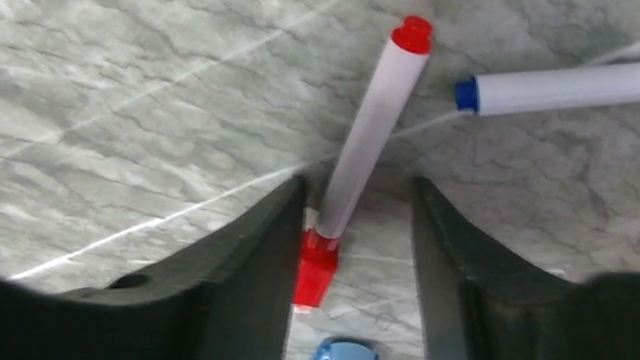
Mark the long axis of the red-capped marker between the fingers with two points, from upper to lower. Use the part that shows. x=420, y=17 and x=295, y=305
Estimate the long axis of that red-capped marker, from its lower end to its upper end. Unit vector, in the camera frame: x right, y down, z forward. x=0.27, y=-0.70, z=-0.67
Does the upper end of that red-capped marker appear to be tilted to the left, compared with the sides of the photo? no
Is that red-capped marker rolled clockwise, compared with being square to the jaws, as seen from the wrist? yes
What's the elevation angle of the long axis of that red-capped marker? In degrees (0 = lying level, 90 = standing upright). 3°
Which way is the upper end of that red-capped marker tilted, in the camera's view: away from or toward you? toward
